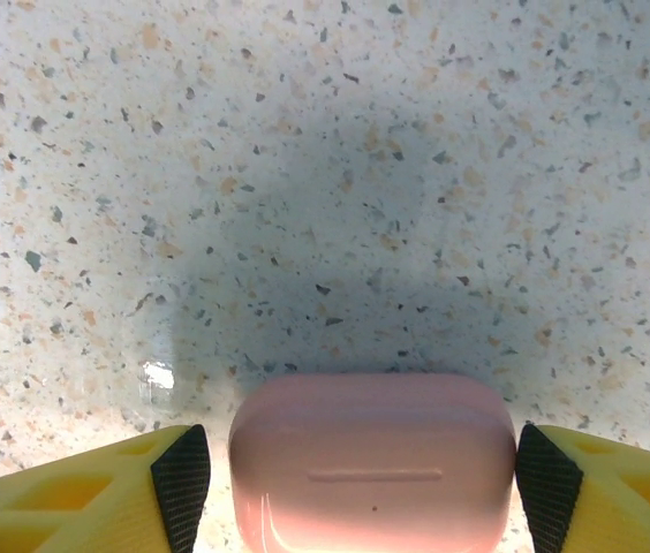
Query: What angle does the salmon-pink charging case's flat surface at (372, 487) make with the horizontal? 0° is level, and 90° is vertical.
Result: 3°
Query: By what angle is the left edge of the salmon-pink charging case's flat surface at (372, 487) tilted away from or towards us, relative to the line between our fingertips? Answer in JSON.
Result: {"direction": "towards", "degrees": 1}
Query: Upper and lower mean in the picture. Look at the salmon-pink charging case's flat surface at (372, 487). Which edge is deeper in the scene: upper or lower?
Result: lower
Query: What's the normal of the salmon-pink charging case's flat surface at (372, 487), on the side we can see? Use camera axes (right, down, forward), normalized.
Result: (-0.05, 0.16, -0.99)
